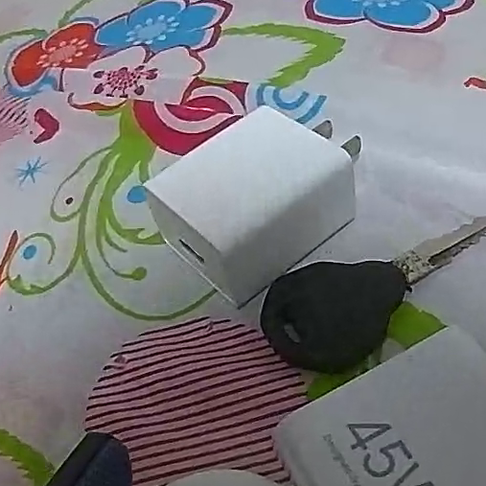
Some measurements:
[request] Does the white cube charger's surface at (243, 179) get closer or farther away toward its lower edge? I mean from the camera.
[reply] closer
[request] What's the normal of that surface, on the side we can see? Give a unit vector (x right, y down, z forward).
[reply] (-0.17, -0.63, -0.76)
